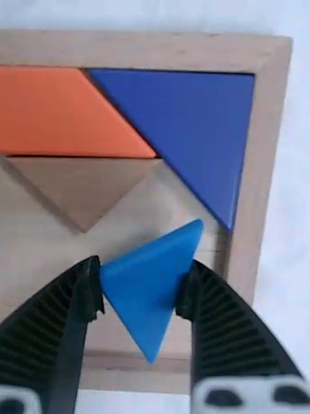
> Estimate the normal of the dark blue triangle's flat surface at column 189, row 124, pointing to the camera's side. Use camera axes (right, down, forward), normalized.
[0.03, 0.29, -0.96]
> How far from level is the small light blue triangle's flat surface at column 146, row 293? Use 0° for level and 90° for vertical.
11°
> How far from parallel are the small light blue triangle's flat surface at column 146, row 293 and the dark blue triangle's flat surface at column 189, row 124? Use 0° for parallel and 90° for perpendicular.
11°
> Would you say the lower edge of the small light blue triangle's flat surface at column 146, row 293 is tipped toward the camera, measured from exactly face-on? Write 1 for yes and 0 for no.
0
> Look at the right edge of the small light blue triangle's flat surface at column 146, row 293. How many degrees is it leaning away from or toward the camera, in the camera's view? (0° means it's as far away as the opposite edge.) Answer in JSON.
{"direction": "away", "degrees": 12}
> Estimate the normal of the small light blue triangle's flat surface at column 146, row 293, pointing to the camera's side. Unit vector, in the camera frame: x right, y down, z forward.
[0.19, 0.37, -0.91]
